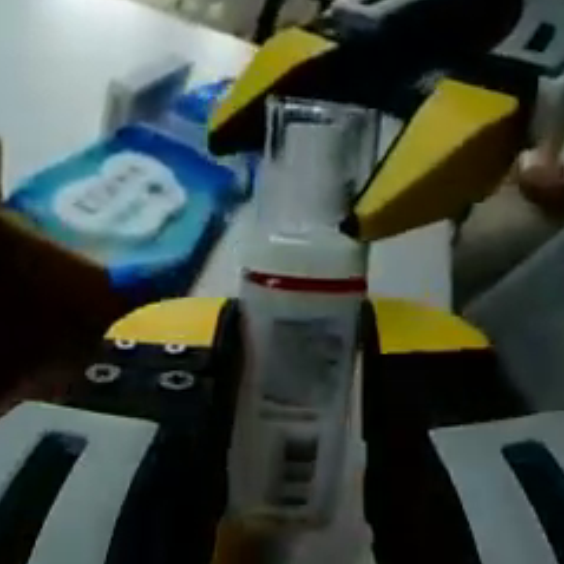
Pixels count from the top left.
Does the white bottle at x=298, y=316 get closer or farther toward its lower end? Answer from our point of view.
farther
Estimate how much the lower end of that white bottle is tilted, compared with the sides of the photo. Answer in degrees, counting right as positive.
-4
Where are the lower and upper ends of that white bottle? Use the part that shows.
x=282, y=525 and x=312, y=101
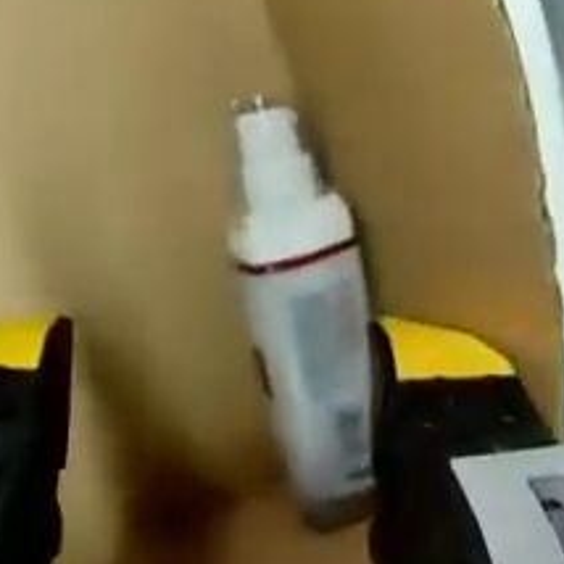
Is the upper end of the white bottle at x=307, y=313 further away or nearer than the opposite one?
nearer
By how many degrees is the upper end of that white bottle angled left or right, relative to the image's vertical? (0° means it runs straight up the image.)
9 degrees left
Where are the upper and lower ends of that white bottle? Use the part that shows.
x=272, y=97 and x=337, y=525
